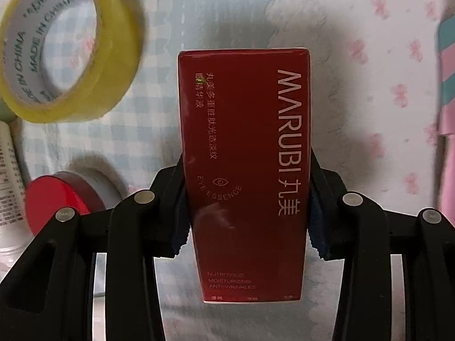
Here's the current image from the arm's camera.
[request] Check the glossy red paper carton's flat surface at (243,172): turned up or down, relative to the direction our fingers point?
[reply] Up
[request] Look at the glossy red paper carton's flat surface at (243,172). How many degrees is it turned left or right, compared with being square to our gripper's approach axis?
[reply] Left by 1 degree
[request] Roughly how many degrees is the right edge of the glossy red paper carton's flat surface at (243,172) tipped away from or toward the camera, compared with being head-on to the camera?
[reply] Toward the camera by 2 degrees
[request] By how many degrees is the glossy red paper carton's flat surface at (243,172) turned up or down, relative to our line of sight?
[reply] Down by 21 degrees
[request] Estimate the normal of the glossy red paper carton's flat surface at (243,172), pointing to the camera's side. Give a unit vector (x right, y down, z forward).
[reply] x=-0.09, y=0.34, z=-0.94
